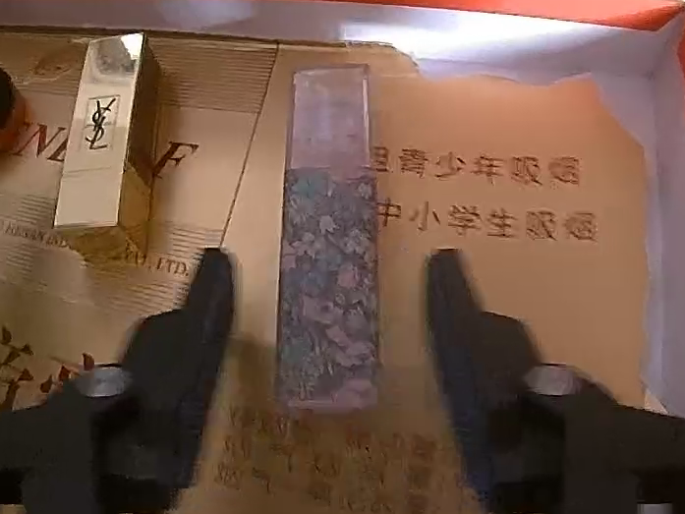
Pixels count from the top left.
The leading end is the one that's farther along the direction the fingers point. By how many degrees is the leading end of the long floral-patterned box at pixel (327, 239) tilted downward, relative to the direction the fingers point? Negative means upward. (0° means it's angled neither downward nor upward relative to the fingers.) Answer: -39
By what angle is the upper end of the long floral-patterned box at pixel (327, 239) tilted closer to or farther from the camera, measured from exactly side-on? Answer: 26 deg farther
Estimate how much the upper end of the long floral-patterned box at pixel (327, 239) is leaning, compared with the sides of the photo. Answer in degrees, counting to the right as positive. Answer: -1
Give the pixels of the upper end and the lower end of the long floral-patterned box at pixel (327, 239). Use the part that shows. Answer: (324, 64) and (330, 413)
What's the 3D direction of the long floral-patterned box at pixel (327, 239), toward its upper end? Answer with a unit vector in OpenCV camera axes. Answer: x=-0.03, y=-0.93, z=0.38
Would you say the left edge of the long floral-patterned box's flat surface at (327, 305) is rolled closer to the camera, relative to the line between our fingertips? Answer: No
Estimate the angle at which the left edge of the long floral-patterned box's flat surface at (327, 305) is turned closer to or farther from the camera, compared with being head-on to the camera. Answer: 13 deg farther
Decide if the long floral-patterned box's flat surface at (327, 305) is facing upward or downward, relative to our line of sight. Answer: Up
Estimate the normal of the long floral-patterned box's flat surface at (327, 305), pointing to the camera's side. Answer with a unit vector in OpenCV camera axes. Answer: x=-0.20, y=-0.33, z=-0.92
